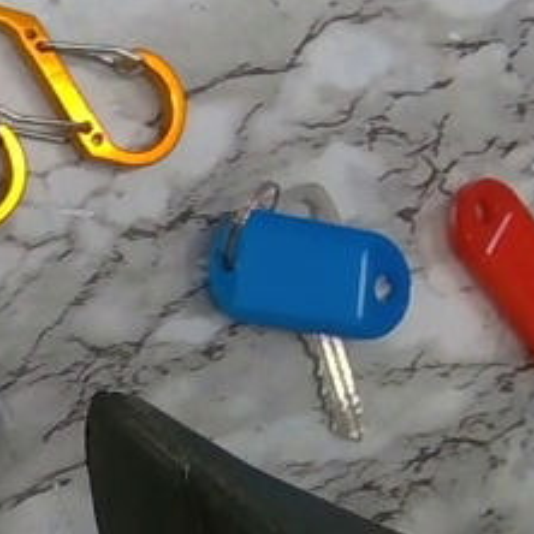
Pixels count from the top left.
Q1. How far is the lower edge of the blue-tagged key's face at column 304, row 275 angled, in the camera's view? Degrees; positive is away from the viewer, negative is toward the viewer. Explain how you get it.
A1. Normal (right, down, forward): [0.65, -0.01, -0.76]
Result: 0

